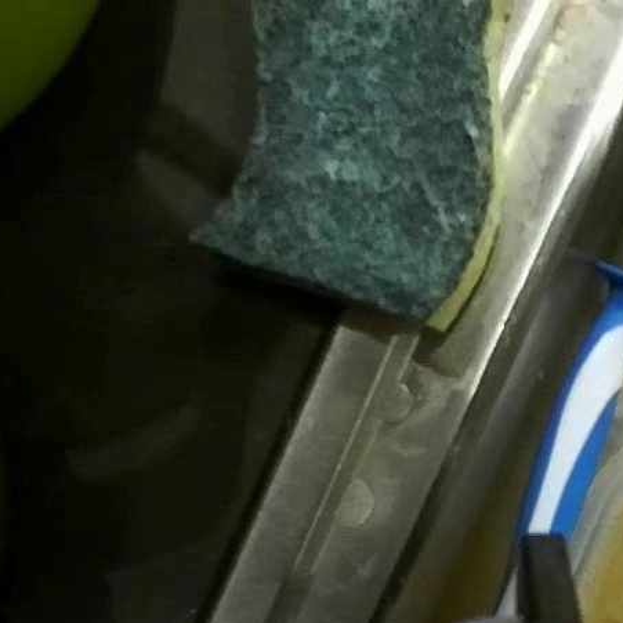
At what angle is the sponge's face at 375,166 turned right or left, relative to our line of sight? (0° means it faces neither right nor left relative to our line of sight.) 21° left
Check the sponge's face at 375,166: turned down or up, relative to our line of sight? up
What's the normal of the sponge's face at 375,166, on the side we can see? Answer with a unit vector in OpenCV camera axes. [-0.41, -0.14, -0.90]
